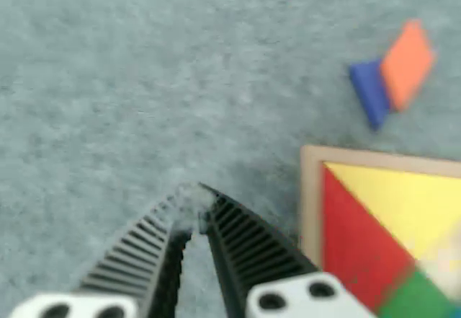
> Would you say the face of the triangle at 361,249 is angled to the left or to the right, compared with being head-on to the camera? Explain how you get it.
Normal (right, down, forward): (0.09, -0.24, -0.97)
Result: To the right.
